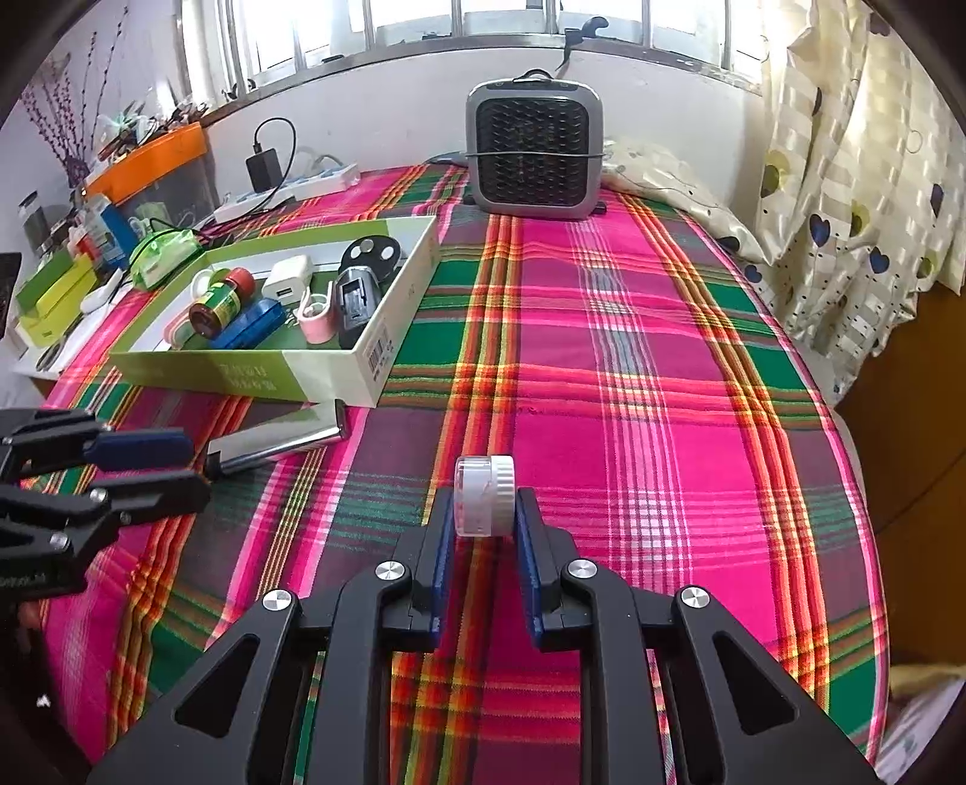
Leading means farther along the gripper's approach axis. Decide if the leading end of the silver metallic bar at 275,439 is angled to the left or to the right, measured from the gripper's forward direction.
to the right

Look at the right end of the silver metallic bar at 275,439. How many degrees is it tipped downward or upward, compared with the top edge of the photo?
upward by 19°

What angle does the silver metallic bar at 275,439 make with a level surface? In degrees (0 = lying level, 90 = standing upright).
1°

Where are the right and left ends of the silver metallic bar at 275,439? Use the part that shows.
348,414 and 203,464

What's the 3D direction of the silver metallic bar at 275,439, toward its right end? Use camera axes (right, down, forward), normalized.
[0.92, -0.30, 0.24]

